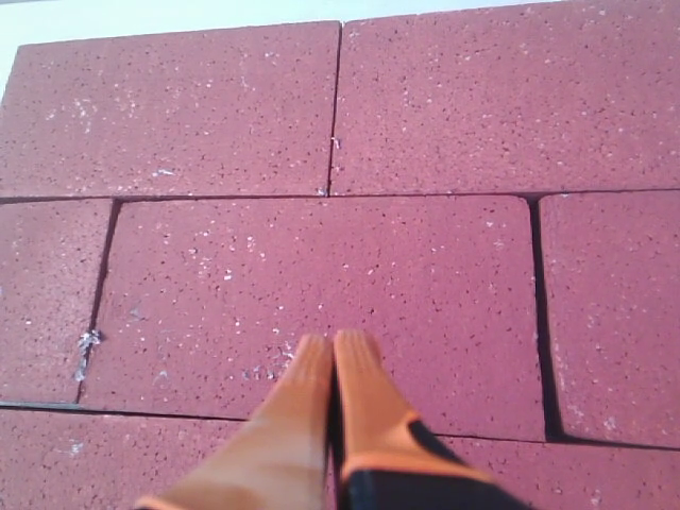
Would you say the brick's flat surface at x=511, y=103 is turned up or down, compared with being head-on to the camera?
Up.

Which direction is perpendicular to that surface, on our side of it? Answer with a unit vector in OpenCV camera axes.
x=-0.21, y=-0.27, z=-0.94

